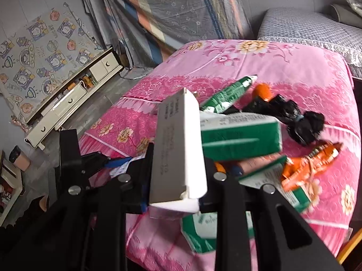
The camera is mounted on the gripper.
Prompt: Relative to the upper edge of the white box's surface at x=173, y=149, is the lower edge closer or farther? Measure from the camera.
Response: closer

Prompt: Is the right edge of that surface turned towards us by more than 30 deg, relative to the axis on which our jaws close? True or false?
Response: true

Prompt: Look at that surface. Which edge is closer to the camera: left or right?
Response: the right edge

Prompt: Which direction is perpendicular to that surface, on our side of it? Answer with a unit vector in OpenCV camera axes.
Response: (-0.61, -0.43, -0.66)

